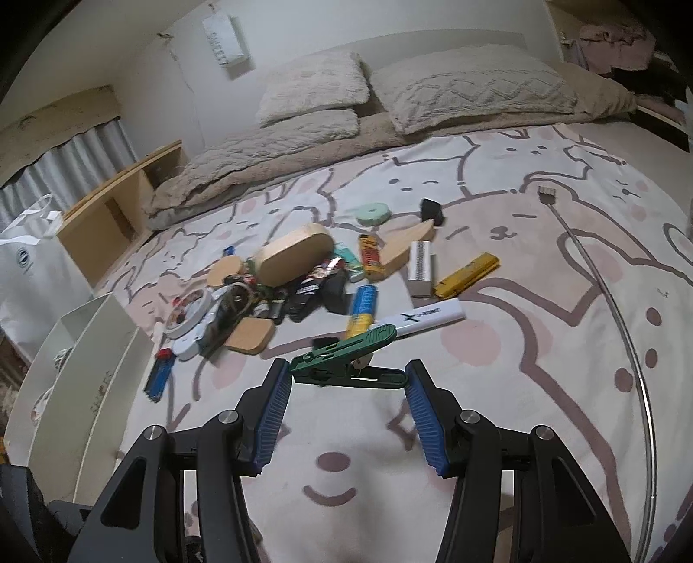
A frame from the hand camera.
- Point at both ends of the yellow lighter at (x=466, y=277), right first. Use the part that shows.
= (x=497, y=256) and (x=434, y=297)
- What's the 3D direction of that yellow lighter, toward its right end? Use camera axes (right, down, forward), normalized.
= x=0.87, y=-0.47, z=0.15
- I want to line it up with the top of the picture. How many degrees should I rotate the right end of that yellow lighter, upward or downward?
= Turn it downward by 33°
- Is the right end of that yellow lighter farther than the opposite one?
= Yes
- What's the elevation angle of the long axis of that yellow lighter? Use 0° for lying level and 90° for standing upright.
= 2°
